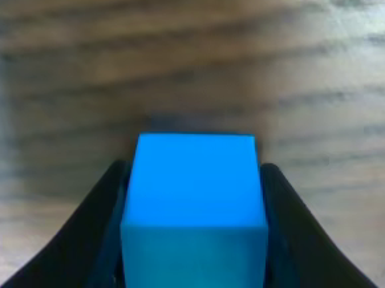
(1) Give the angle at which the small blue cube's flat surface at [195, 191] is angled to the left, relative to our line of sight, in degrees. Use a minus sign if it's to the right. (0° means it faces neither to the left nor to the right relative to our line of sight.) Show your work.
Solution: Normal (right, down, forward): (0.01, -0.76, -0.64)
Result: -1
